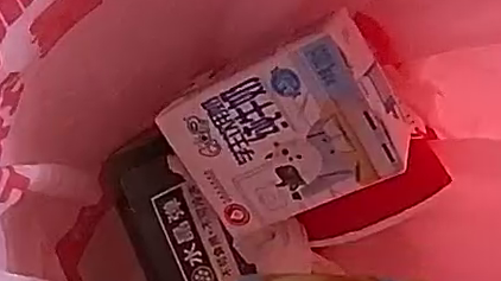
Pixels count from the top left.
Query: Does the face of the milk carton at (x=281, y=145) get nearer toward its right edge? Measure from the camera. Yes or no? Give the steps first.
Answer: Normal (right, down, forward): (-0.19, 0.43, -0.88)
Result: Yes
